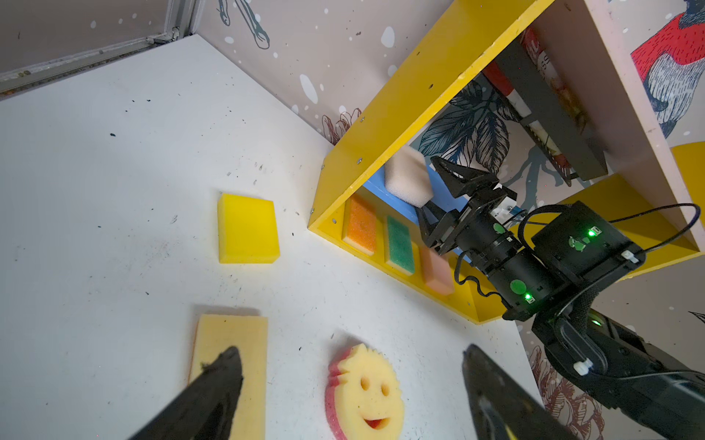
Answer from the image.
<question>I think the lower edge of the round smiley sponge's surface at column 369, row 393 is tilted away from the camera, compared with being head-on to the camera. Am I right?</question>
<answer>no</answer>
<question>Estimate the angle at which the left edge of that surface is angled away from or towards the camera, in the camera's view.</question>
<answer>towards the camera by 42°</answer>
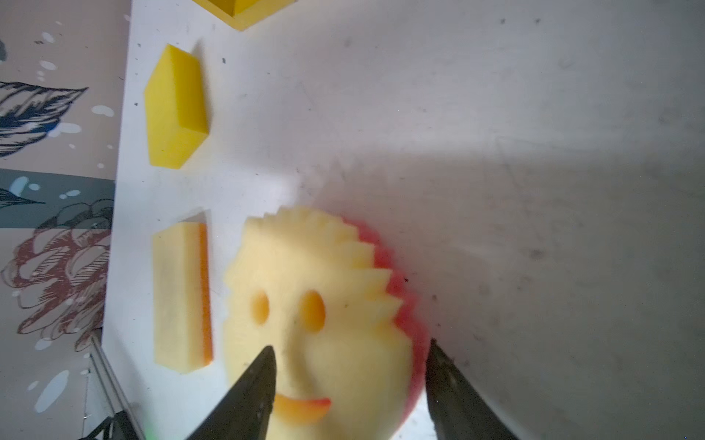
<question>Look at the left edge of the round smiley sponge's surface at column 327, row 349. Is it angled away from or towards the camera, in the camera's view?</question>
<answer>away from the camera</answer>
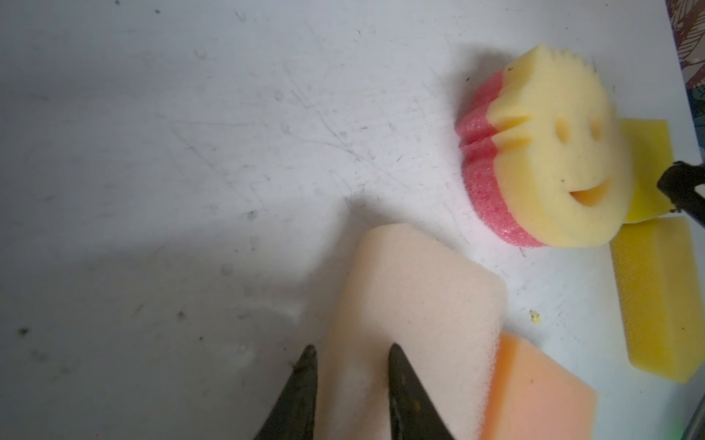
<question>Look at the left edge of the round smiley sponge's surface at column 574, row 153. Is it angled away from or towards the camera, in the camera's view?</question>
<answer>towards the camera</answer>
